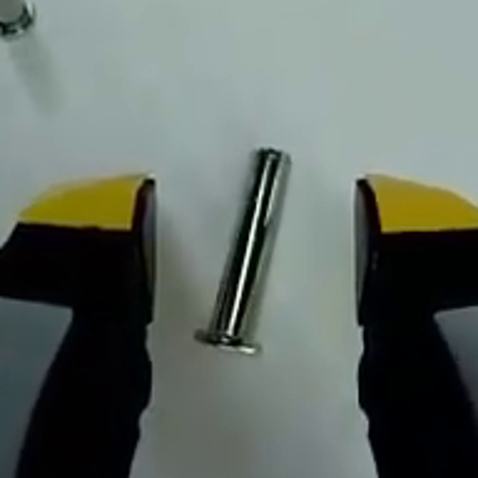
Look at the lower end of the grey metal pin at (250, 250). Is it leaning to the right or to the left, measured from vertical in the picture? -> To the left
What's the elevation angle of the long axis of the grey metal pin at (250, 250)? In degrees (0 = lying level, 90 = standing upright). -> 1°
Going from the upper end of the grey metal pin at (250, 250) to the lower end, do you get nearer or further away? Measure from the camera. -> Nearer
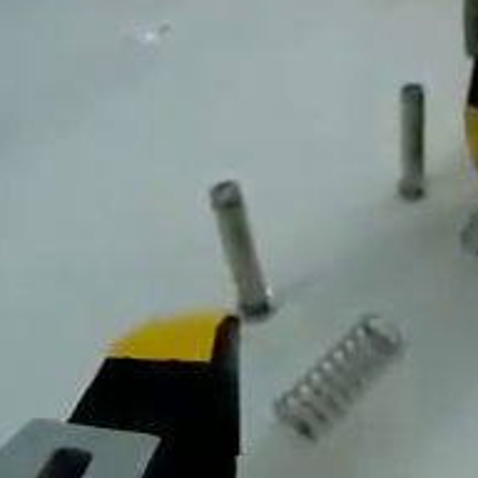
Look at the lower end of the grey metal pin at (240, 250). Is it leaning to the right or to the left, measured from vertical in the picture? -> To the right
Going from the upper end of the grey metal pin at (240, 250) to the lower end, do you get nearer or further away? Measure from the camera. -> Further away
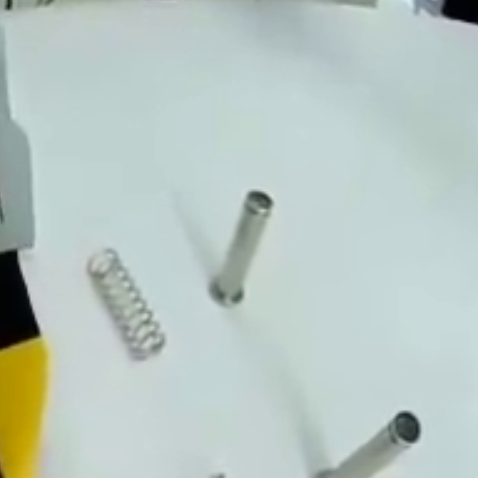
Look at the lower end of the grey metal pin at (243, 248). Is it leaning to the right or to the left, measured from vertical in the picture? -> To the left
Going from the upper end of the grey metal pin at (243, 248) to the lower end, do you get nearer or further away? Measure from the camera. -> Further away
